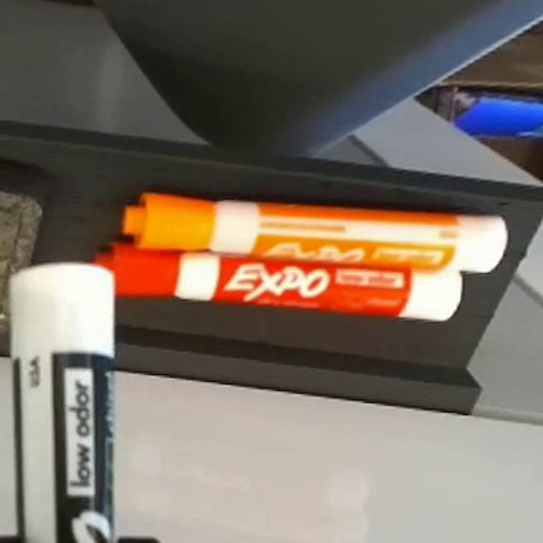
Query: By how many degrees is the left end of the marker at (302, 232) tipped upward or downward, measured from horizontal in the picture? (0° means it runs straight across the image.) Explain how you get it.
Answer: Ends: left (122, 218); right (506, 248)
Result: 4° up.
